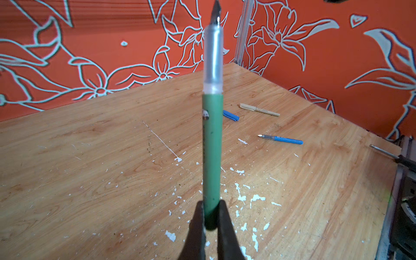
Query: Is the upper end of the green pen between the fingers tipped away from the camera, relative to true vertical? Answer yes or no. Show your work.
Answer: Ends: upper (215, 0); lower (210, 230)
Axis, lower to upper (right, down, forward): (0.02, -0.99, -0.16)
Up: (0.06, -0.72, -0.69)
Result: yes
